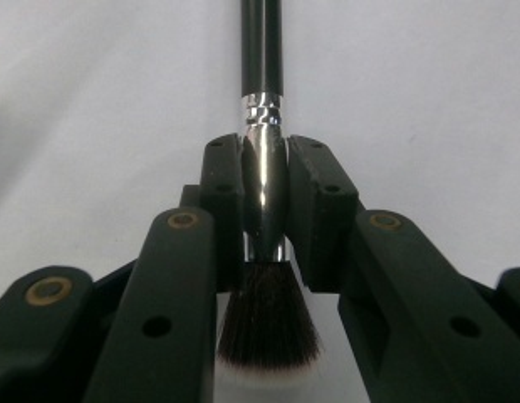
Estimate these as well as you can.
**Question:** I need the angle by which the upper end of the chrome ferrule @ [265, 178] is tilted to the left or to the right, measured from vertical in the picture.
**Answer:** 1° to the left

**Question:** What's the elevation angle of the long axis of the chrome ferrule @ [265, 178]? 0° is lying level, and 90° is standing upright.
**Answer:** 1°

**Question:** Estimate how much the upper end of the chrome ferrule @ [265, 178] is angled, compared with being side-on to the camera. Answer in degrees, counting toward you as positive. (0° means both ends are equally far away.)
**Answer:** -7

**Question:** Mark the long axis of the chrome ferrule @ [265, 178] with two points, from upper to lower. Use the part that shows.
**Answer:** [263, 93] and [266, 261]

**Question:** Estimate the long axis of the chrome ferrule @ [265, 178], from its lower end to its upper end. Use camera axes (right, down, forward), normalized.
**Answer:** x=-0.02, y=-1.00, z=0.05

